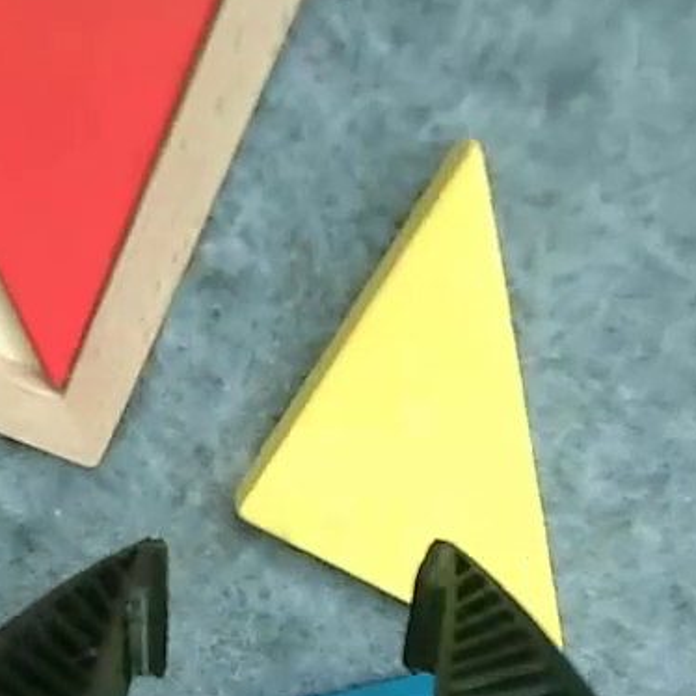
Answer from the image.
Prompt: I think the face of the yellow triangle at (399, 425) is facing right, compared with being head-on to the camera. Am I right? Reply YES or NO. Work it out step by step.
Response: Normal (right, down, forward): [0.17, 0.28, -0.95]
Result: YES

